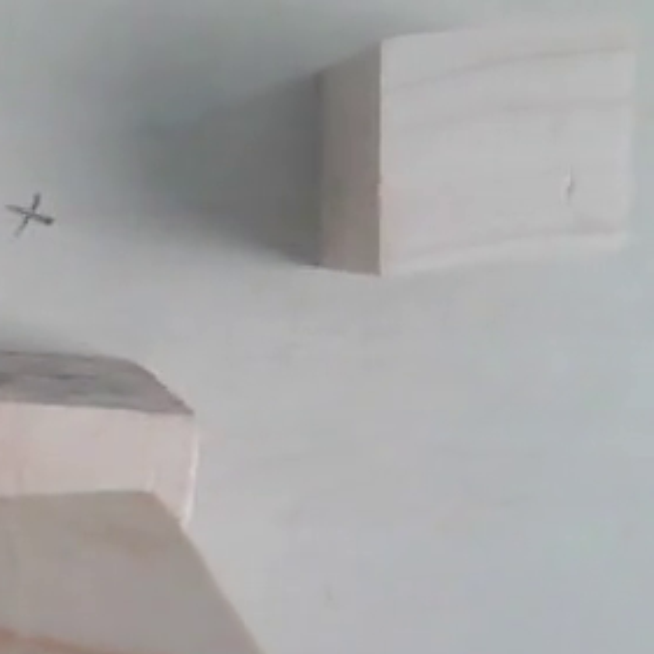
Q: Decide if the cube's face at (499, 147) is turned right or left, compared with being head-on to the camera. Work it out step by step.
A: Normal (right, down, forward): (0.25, 0.07, -0.97)
Result: Right.
